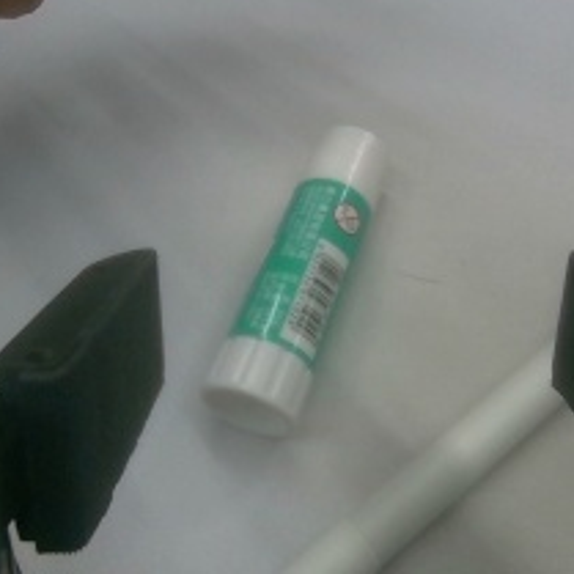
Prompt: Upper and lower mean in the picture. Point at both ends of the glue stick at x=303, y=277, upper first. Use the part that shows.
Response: x=366, y=130 and x=238, y=427

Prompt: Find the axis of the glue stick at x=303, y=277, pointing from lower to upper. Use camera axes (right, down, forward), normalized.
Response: x=0.35, y=-0.80, z=0.49

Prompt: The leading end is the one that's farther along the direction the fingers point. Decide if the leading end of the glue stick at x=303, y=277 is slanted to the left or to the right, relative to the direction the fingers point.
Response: Right

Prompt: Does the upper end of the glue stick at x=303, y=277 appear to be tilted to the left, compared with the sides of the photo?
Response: No

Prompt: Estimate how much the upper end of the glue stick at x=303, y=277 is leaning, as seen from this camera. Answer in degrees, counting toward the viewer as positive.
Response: -33

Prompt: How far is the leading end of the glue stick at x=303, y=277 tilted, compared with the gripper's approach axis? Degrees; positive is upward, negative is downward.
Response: 36

